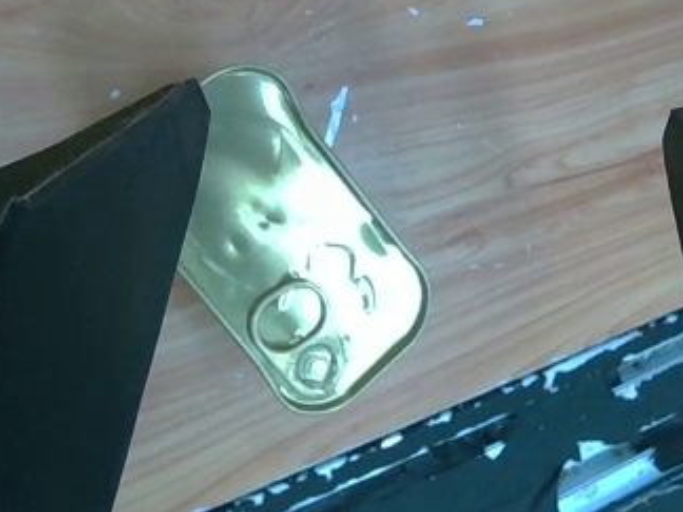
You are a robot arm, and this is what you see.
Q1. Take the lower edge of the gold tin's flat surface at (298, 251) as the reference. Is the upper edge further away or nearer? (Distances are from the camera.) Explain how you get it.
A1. Normal (right, down, forward): (0.29, 0.17, -0.94)
Result: Nearer.

